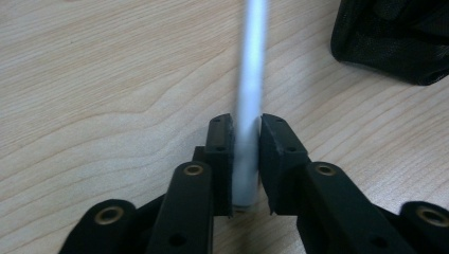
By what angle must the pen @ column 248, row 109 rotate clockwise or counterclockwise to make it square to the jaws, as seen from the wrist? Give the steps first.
Ends: upper column 256, row 0; lower column 241, row 211
Axis, lower to upper (right, down, forward): (0.09, -0.95, 0.29)
Fingers: (0.00, -0.30, 0.95)
Result: Turn it CCW by 7 degrees.
